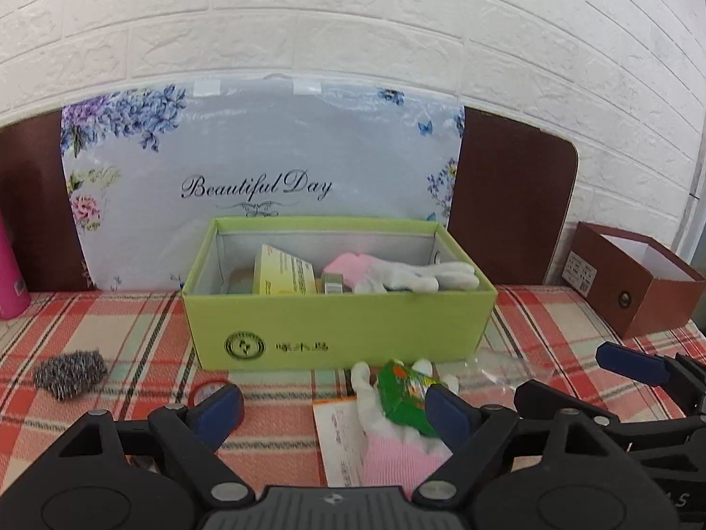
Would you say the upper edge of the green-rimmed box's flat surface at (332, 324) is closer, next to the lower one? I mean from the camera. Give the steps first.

Normal (right, down, forward): [0.16, 0.52, -0.84]
Result: Yes.

